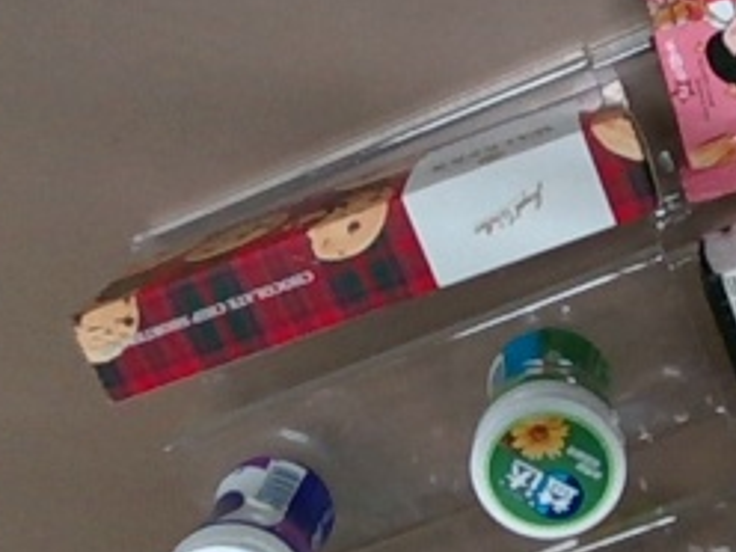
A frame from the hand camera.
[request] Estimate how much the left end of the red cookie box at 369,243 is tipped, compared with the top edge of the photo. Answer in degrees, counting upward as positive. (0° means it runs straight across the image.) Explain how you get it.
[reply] Ends: left 83,356; right 639,136
Result: -22
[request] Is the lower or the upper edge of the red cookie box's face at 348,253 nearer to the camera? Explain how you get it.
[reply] Normal (right, down, forward): x=-0.17, y=0.28, z=-0.95
Result: upper
